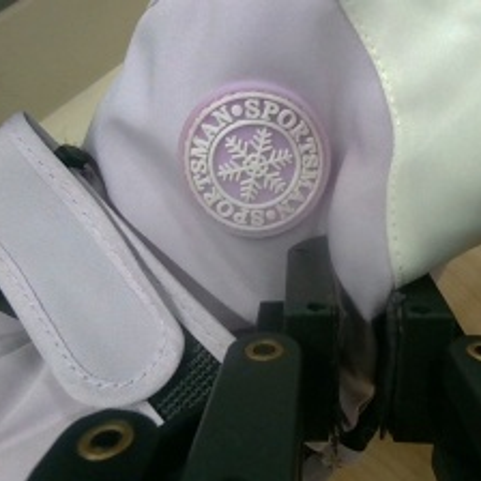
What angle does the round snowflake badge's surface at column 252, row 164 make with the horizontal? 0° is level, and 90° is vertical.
50°
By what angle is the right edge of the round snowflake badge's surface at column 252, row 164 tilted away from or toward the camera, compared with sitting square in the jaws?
Away by 4°
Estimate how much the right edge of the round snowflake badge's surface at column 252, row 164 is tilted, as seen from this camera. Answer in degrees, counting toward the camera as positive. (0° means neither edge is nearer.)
2
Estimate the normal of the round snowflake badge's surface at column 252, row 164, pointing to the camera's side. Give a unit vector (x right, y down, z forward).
(-0.05, 0.25, -0.97)
